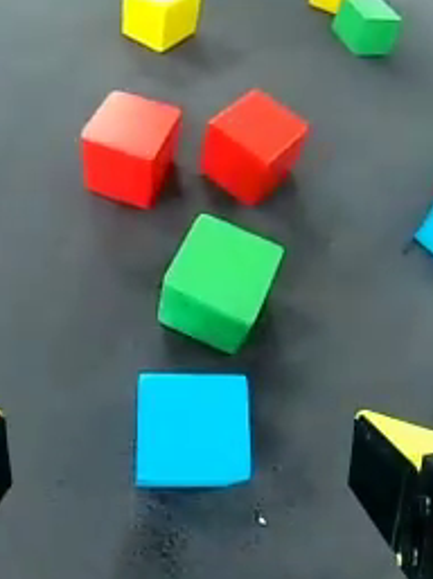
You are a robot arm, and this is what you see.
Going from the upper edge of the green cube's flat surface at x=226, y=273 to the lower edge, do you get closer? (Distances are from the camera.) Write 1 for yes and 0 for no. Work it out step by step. Normal (right, down, forward): (0.16, -0.45, -0.88)
Result: 1
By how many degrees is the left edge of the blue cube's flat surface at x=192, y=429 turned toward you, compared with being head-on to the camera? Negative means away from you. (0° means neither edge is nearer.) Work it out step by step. Normal (right, down, forward): (0.14, -0.43, -0.89)
Result: 5
